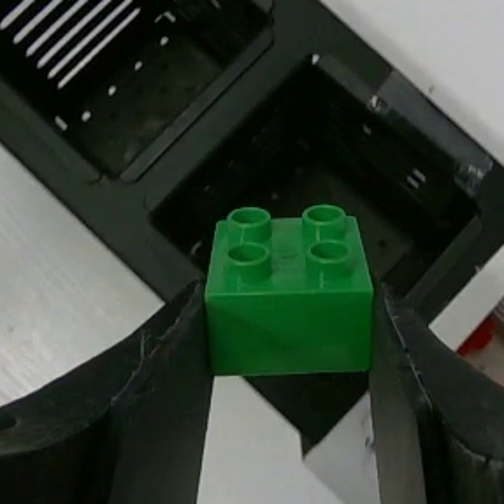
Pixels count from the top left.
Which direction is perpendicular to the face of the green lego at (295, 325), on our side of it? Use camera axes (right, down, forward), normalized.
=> x=-0.05, y=0.48, z=-0.88
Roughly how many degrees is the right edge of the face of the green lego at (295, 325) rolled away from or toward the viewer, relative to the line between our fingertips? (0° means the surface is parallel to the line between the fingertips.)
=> away by 3°
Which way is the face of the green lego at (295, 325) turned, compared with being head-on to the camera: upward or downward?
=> down
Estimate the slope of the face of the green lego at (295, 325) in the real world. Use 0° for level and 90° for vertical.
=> 34°
